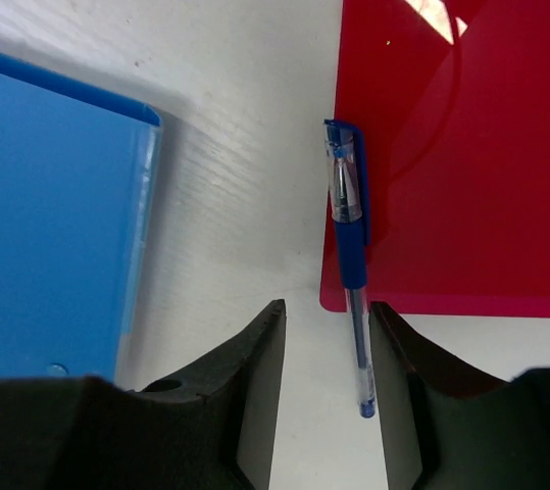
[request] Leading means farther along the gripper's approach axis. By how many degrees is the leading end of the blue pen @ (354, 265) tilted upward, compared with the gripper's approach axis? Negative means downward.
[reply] 75
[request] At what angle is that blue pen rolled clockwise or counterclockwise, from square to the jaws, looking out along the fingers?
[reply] counterclockwise by 6 deg
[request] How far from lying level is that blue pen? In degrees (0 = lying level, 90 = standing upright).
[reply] 3 deg
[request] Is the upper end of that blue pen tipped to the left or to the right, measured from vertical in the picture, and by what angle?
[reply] to the left by 5 deg
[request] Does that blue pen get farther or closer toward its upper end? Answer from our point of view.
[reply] closer
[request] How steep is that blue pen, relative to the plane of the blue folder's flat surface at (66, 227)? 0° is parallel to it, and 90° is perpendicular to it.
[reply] 5 deg
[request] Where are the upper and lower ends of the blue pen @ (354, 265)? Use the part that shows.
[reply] (341, 119) and (368, 417)
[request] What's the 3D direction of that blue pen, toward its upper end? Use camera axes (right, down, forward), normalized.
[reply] x=-0.18, y=-0.83, z=-0.52
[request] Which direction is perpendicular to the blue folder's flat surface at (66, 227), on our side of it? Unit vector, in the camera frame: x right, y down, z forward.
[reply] x=-0.13, y=0.47, z=-0.87
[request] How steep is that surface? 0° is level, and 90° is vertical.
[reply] 4 deg
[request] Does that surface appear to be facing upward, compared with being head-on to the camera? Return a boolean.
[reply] false
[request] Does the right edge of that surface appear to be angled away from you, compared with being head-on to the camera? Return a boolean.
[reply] false
